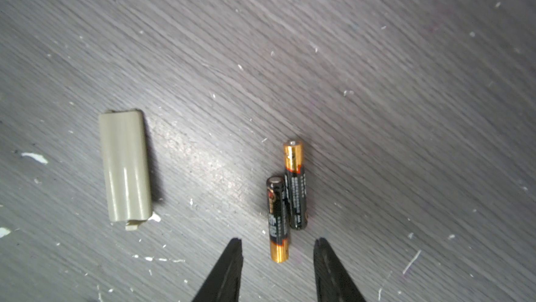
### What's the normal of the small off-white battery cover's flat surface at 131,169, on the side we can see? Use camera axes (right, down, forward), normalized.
x=-0.01, y=0.12, z=-0.99

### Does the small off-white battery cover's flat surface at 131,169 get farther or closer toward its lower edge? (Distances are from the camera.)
Farther.

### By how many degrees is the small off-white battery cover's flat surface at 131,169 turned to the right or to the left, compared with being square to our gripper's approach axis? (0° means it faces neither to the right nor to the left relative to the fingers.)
2° right.

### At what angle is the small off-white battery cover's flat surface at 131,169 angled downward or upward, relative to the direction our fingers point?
25° up.

